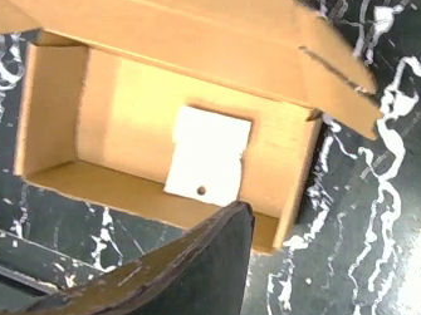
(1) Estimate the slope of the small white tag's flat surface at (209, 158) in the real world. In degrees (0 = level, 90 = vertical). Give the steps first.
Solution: Normal (right, down, forward): (-0.40, 0.12, -0.91)
Up: (-0.47, 0.07, -0.88)
Result: 5 deg
